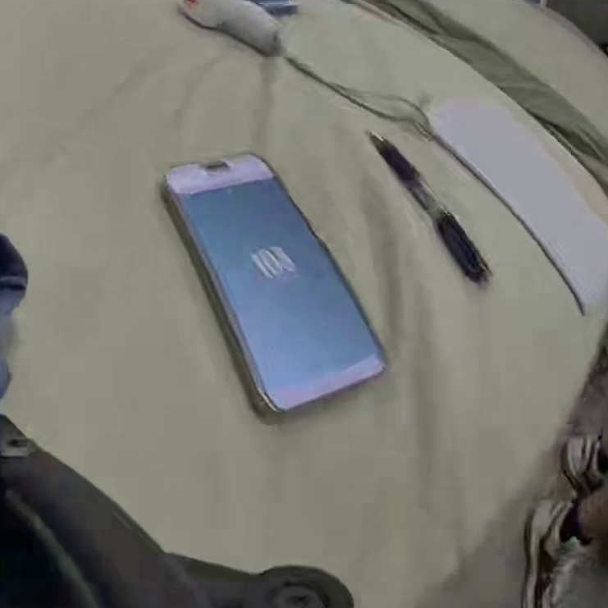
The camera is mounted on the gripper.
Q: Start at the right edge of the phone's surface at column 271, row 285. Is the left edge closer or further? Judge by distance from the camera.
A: Closer
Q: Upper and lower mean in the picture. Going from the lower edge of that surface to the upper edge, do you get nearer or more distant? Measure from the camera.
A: More distant
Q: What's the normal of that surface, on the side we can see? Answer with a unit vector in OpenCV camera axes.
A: [0.41, -0.55, -0.73]
